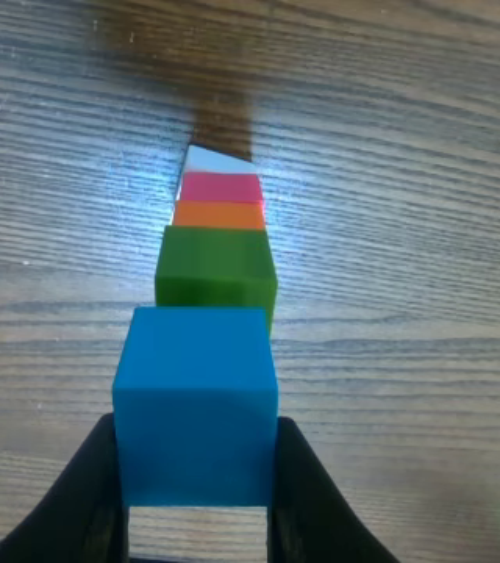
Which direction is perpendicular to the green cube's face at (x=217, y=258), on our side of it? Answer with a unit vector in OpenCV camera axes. [0.02, -0.84, -0.54]
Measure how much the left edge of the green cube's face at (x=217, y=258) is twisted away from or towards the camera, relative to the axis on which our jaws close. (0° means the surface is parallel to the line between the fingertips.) away from the camera by 3 degrees
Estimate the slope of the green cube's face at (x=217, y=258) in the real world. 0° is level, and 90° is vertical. 86 degrees
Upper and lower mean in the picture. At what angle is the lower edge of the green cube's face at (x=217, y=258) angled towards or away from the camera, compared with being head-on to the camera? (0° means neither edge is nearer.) towards the camera by 60 degrees
